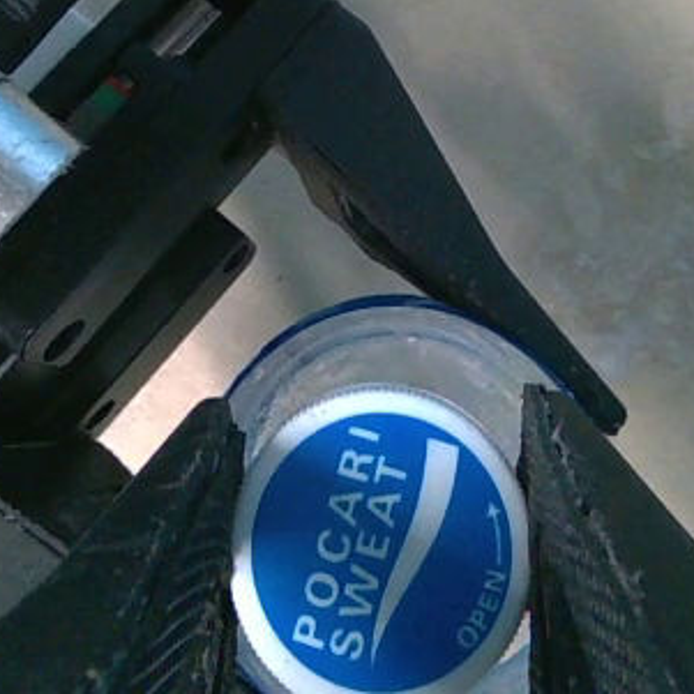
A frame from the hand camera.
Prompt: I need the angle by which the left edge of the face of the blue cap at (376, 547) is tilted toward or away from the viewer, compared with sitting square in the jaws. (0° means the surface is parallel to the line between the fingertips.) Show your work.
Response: Normal (right, down, forward): [-0.02, -0.07, -1.00]
Line between the fingertips: [1.00, 0.00, -0.05]
Result: Toward the viewer by 1 degree.

